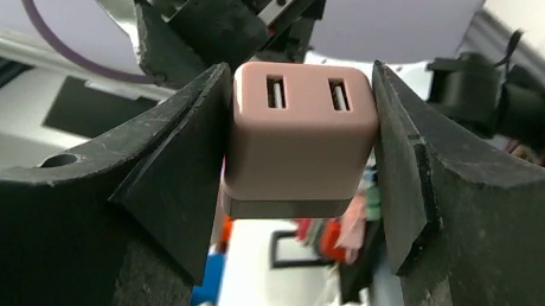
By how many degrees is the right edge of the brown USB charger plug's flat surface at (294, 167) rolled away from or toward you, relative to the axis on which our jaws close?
8° away from me
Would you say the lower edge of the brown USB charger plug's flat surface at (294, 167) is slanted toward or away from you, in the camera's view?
away from me
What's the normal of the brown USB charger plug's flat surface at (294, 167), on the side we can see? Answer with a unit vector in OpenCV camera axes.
(0.05, 0.74, -0.67)
